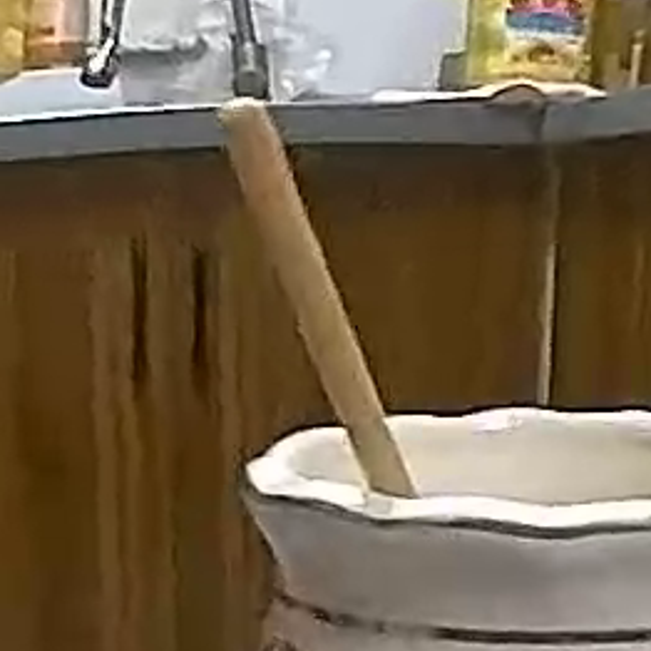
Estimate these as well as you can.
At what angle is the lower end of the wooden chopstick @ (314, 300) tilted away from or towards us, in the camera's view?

away by 19°

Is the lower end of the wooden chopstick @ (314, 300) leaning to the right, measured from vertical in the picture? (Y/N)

Y

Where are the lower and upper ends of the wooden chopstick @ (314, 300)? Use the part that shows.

(398, 503) and (233, 99)

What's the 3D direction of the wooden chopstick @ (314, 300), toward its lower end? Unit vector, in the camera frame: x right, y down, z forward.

(0.36, 0.87, 0.33)

